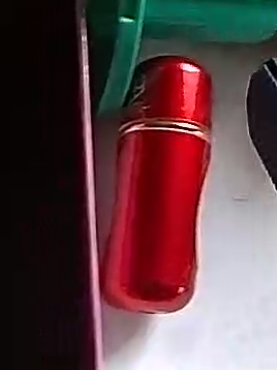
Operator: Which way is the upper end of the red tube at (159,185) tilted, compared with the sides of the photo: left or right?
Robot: right
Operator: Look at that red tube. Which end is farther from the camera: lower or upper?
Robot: the upper end
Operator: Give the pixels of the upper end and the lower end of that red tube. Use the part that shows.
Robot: (176,56) and (138,312)
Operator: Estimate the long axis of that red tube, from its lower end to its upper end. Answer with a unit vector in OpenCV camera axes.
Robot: (0.13, -0.96, 0.25)
